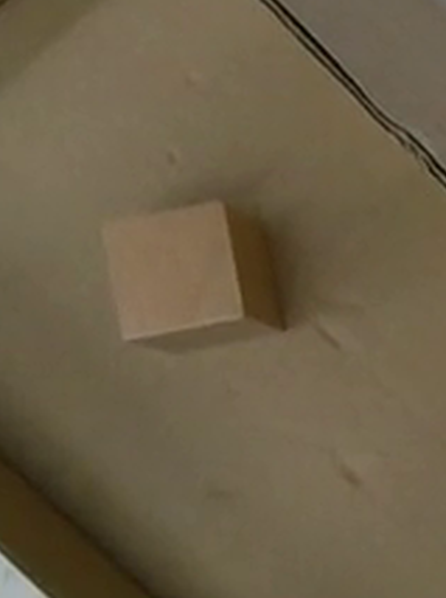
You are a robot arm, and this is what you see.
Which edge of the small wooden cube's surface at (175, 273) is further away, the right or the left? the left edge
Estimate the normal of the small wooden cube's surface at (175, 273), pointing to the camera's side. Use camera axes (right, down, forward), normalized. x=-0.38, y=-0.09, z=-0.92
